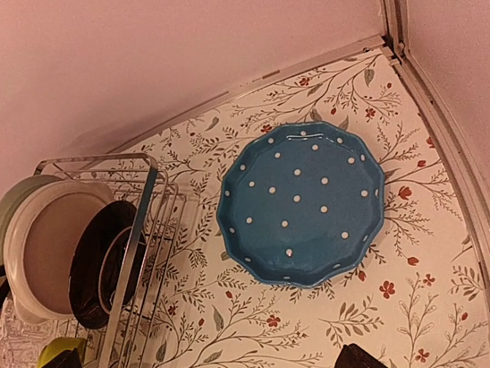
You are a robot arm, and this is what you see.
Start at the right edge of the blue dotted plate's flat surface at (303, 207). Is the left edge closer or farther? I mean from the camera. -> Farther.
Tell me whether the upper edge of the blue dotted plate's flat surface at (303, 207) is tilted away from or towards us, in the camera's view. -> Away from us.
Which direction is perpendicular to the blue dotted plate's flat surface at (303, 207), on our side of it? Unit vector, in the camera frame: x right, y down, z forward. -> [-0.40, -0.38, -0.83]
